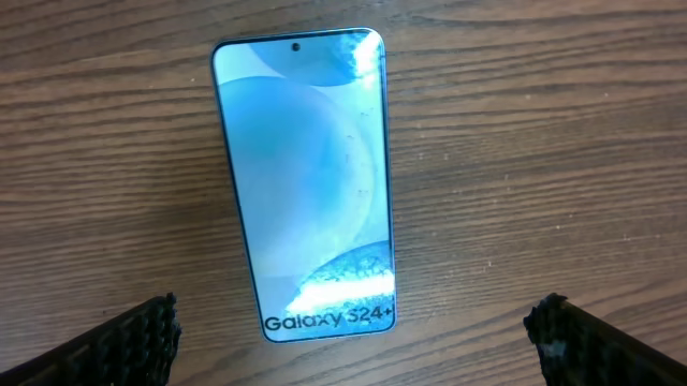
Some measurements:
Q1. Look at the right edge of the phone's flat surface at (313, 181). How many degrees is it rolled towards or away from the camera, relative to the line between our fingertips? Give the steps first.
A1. Normal (right, down, forward): x=0.05, y=0.30, z=-0.95
Line between the fingertips: x=1.00, y=0.01, z=0.00
Result: Away by 3 deg

